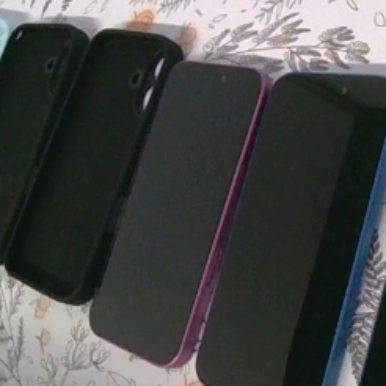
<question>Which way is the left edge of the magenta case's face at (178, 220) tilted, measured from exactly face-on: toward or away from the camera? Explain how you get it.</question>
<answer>Normal (right, down, forward): (-0.71, -0.25, -0.65)
Result: away from the camera</answer>
